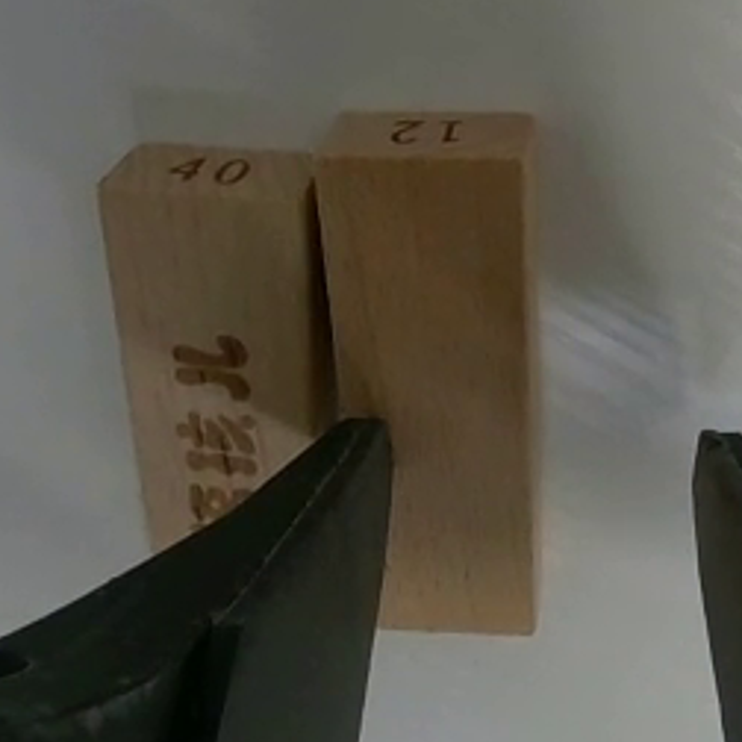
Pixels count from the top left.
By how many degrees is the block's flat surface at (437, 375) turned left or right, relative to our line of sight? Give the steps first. Normal (right, down, forward): [-0.16, 0.52, -0.84]
Result: 8 degrees left
